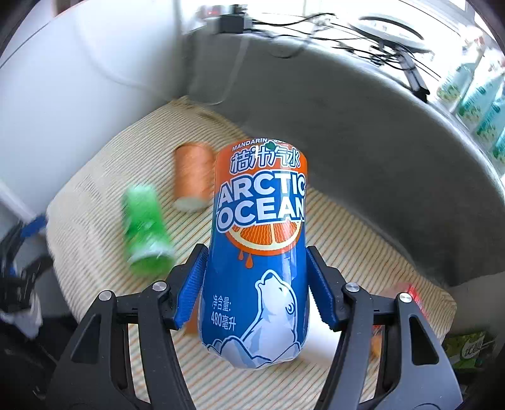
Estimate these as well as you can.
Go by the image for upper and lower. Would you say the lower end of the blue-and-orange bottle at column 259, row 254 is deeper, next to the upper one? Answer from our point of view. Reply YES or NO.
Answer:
NO
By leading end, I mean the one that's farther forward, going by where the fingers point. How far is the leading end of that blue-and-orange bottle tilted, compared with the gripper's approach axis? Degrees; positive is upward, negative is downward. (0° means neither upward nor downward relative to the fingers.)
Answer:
53
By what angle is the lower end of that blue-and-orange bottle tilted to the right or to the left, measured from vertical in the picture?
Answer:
Left by 4 degrees
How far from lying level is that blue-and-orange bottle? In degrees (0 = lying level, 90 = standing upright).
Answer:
10 degrees
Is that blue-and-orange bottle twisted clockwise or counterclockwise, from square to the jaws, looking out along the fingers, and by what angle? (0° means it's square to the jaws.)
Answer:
CW by 5 degrees
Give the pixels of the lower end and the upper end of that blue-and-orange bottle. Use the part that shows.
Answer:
column 249, row 368 and column 266, row 138
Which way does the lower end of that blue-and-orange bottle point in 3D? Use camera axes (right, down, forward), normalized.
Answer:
x=-0.08, y=0.93, z=-0.35
